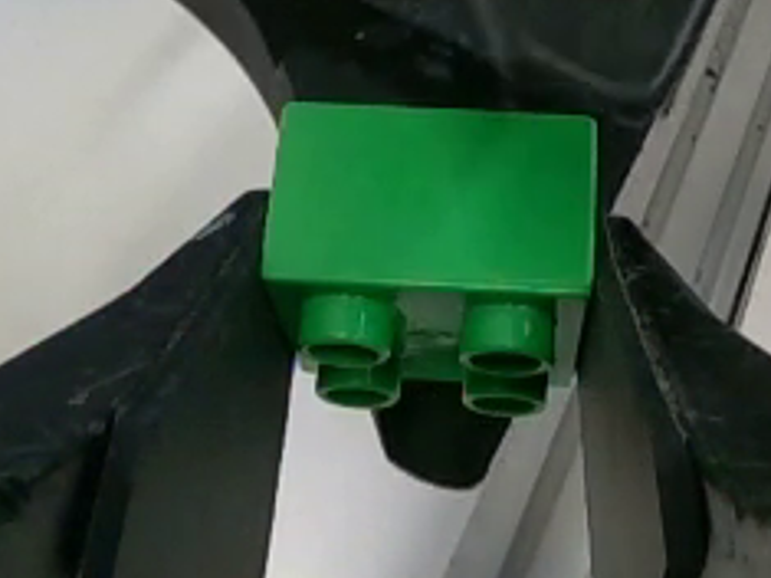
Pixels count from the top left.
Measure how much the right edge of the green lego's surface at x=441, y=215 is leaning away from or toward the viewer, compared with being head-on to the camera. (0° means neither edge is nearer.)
4° toward

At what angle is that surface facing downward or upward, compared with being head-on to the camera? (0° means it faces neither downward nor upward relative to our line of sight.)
26° up

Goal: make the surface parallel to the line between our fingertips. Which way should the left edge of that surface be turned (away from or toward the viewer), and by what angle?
turn it 2° toward the viewer

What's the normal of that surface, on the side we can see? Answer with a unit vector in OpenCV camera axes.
x=-0.11, y=-0.38, z=-0.92

